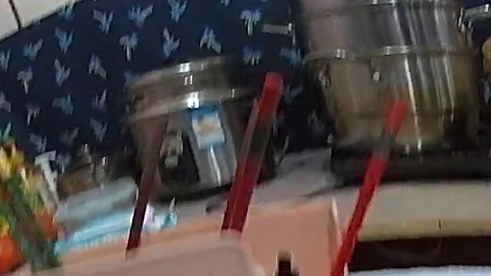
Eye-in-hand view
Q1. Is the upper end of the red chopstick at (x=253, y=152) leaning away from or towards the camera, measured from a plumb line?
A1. Towards the camera

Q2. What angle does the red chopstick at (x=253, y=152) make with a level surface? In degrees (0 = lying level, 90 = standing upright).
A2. 60 deg

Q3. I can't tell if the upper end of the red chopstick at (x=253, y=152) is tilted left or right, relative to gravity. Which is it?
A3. Right

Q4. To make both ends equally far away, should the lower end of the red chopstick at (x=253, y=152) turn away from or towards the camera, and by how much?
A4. Turn it 23 deg towards the camera

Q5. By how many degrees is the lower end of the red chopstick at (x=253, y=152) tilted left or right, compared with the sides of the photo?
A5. 16 deg left

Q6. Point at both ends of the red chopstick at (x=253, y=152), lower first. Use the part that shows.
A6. (x=231, y=233) and (x=276, y=73)

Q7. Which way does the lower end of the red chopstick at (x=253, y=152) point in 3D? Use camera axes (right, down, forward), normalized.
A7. (-0.23, 0.91, 0.36)

